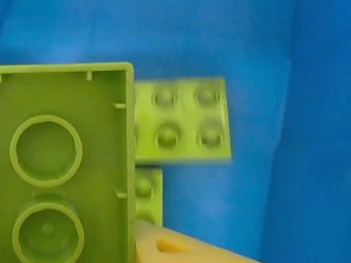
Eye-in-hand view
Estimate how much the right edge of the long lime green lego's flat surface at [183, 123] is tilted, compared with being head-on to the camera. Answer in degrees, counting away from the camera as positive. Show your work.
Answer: Normal (right, down, forward): (0.06, -0.03, -1.00)
Result: 4
